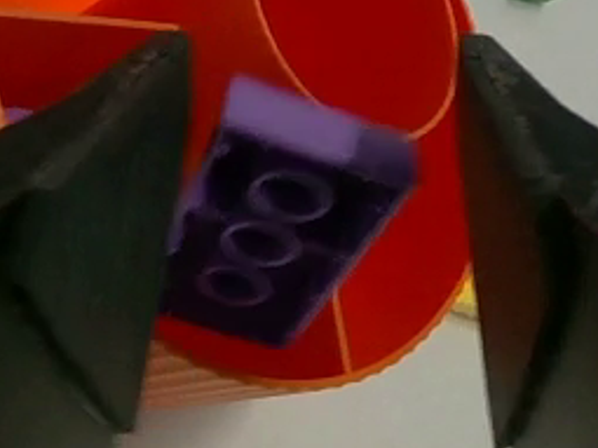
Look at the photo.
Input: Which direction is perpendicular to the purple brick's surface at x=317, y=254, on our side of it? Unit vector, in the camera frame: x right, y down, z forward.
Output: [-0.12, 0.79, -0.60]
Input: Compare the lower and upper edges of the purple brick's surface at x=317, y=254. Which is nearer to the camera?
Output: upper
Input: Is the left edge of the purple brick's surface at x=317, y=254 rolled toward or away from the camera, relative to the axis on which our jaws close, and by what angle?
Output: 4 degrees away
